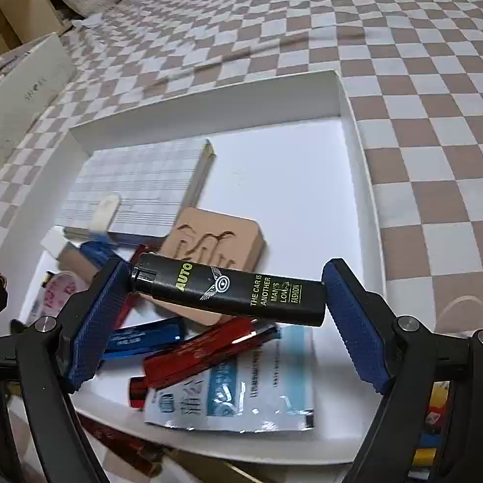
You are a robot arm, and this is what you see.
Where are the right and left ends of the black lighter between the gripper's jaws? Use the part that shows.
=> (326, 306) and (130, 270)
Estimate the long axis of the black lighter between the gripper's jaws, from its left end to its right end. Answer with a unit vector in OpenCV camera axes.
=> [0.98, 0.15, -0.10]
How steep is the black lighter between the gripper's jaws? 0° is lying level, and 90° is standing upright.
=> 14 degrees.
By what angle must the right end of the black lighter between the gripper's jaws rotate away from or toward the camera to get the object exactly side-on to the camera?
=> Turn it away from the camera by 7 degrees.
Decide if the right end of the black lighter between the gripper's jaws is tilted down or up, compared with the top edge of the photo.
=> Down.
